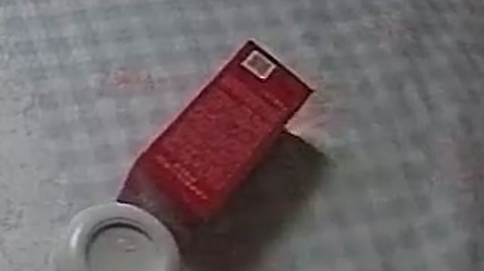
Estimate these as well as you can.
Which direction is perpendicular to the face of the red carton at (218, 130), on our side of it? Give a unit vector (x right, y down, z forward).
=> x=0.32, y=-0.53, z=-0.78
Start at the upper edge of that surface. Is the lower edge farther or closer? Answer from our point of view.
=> closer
